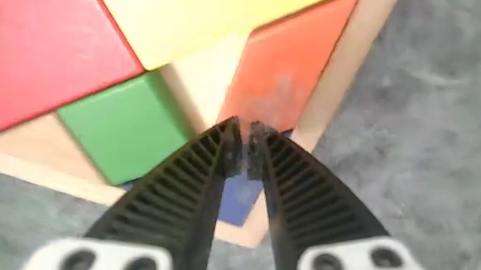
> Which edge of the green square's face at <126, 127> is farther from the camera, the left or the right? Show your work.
Normal (right, down, forward): (-0.11, 0.55, -0.83)
Result: Left.
